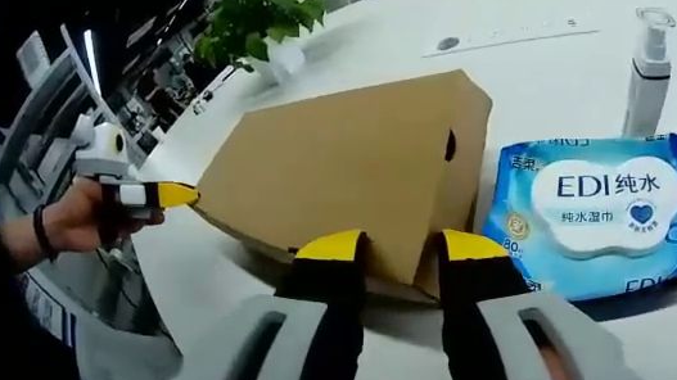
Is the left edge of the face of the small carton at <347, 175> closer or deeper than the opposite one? Deeper.
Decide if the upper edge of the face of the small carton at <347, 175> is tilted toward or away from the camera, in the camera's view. Away.
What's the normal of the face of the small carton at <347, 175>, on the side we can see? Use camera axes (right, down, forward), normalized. [-0.56, -0.47, -0.68]
